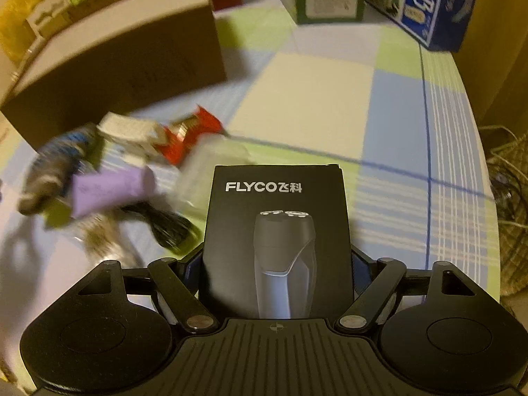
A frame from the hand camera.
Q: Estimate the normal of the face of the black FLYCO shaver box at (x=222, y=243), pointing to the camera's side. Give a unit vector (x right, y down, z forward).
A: [-0.10, -0.44, -0.89]
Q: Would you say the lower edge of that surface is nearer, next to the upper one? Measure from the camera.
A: yes
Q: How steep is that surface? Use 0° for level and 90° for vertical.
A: 1°
